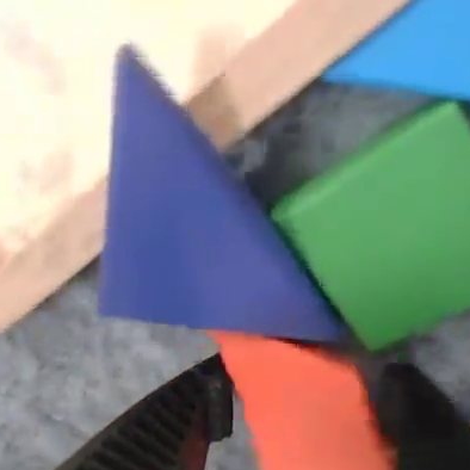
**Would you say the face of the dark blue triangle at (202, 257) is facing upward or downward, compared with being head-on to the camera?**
down

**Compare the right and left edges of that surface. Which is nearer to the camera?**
left

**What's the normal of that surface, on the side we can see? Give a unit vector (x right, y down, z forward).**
[0.60, 0.25, -0.76]

